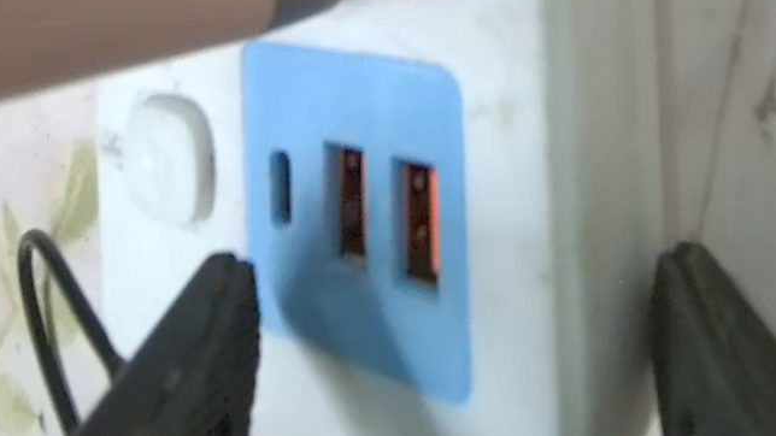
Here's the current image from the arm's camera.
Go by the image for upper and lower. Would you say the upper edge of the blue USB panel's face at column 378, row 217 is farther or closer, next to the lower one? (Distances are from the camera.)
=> closer
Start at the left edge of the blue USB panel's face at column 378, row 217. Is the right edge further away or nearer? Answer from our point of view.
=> nearer
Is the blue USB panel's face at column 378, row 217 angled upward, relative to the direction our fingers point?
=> yep
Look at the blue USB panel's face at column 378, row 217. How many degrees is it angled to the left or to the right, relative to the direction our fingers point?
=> left by 36°
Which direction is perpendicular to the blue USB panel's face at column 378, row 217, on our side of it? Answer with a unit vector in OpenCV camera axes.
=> x=-0.60, y=0.32, z=-0.73
